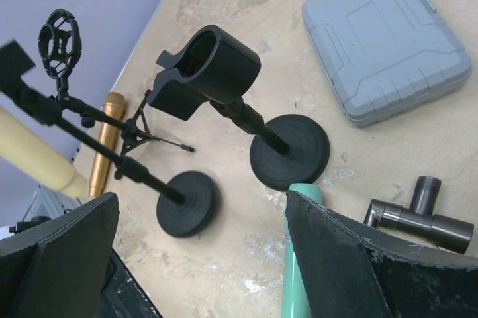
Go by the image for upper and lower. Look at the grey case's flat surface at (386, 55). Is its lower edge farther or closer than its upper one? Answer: Closer.
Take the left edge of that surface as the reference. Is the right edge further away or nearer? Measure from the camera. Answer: Nearer.
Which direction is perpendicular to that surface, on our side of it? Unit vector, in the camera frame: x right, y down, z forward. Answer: [-0.48, -0.26, -0.83]
